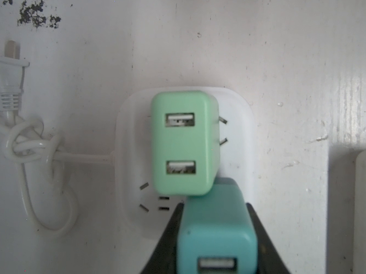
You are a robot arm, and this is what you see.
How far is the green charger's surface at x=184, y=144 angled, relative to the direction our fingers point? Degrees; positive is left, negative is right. 7
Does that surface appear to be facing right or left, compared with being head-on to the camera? Left
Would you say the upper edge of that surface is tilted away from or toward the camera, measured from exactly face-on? Toward
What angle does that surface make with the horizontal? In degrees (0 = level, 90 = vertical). 3 deg
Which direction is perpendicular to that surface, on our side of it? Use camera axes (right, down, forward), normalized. [-0.25, 0.15, -0.96]
